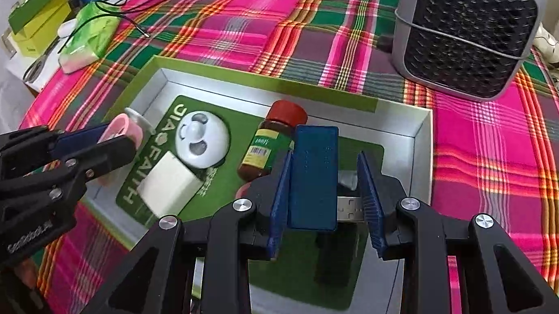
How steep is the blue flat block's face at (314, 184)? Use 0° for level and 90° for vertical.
7°.
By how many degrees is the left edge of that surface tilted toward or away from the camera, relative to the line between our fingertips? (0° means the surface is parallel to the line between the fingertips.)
Away by 3°.
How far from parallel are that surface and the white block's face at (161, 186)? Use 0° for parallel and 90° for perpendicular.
5°.
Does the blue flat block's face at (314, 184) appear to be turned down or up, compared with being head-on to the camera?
Up.
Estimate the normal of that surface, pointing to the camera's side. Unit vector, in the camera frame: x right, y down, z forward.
(-0.20, -0.36, -0.91)
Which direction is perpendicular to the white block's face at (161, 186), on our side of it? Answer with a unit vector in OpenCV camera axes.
(-0.13, -0.42, -0.90)
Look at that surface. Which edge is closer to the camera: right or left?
Right.
